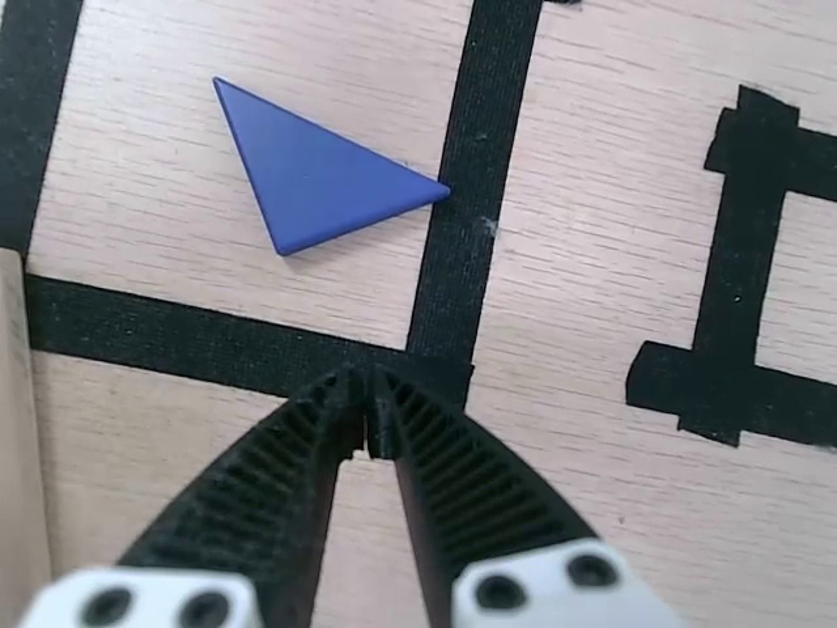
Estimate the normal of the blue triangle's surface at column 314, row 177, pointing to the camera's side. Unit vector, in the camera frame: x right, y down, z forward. x=0.07, y=0.01, z=-1.00
